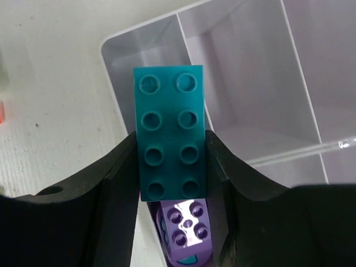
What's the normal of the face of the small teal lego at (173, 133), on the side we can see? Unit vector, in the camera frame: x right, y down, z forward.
[0.02, 0.21, -0.98]
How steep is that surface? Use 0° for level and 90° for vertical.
11 degrees
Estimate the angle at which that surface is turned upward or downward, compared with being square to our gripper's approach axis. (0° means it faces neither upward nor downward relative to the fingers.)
upward by 45 degrees
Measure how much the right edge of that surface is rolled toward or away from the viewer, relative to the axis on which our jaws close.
away from the viewer by 3 degrees
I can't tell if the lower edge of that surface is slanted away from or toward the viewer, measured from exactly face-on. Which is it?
away from the viewer
